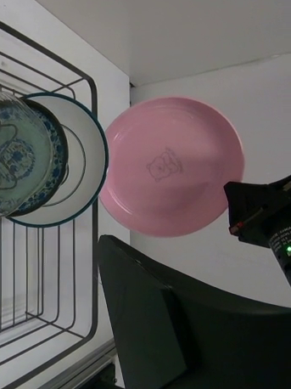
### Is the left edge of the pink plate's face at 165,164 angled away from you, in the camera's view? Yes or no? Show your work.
Normal (right, down, forward): (0.14, 0.17, -0.98)
Result: No

